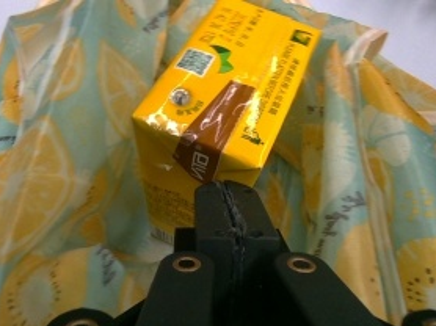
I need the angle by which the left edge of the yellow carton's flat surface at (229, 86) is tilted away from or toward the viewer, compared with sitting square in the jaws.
Toward the viewer by 3°.

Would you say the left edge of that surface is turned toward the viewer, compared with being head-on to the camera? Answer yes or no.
Yes.

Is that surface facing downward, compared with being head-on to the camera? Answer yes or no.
No.

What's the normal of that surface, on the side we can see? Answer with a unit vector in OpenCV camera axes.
[0.12, -0.45, -0.88]

